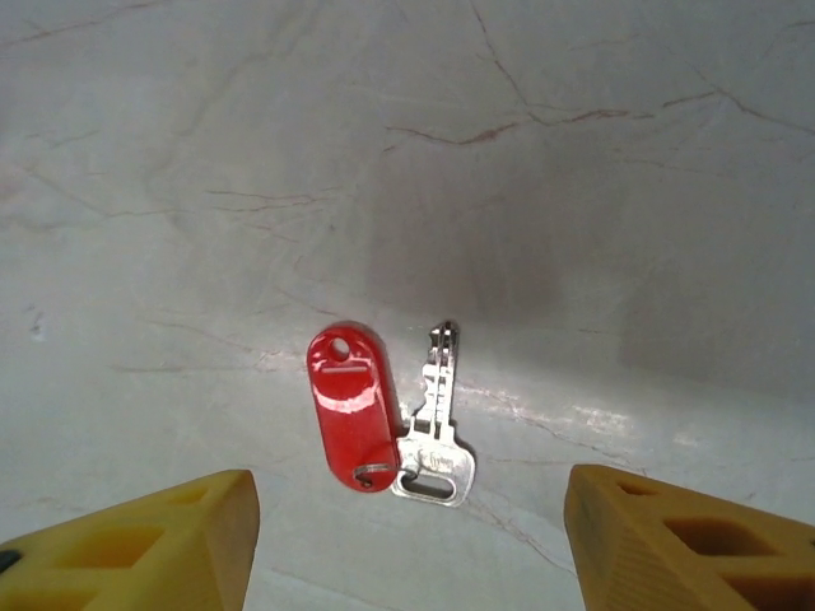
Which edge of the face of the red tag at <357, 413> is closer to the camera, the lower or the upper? the upper edge
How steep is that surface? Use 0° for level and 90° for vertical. 2°
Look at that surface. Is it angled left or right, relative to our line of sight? left
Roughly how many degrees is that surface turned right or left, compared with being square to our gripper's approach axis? 17° left
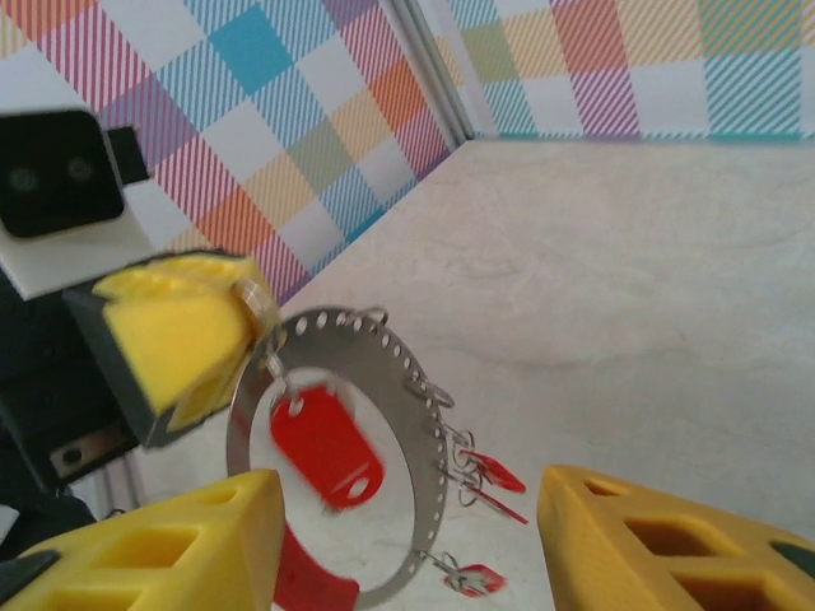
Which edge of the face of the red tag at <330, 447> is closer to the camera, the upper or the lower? the upper edge
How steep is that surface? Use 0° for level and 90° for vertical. 77°
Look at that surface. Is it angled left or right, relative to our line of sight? right
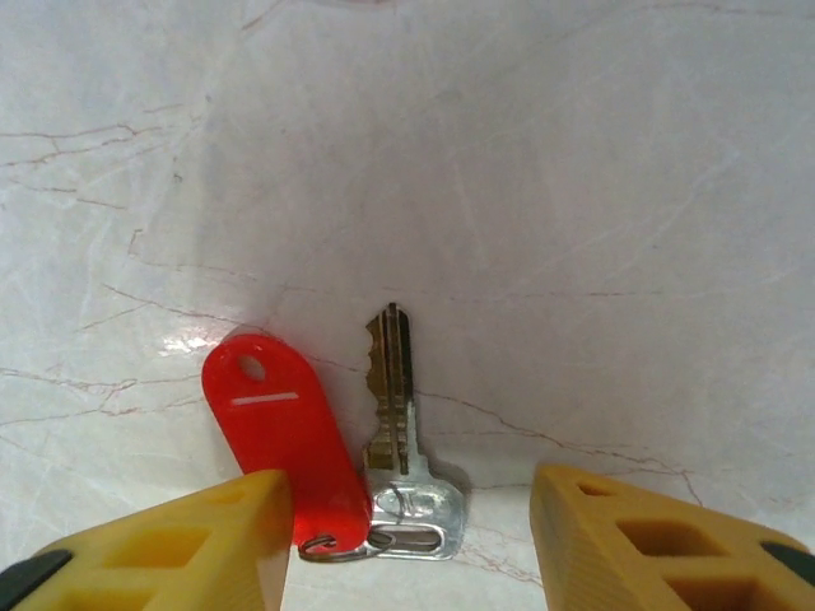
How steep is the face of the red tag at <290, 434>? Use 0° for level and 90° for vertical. 1°
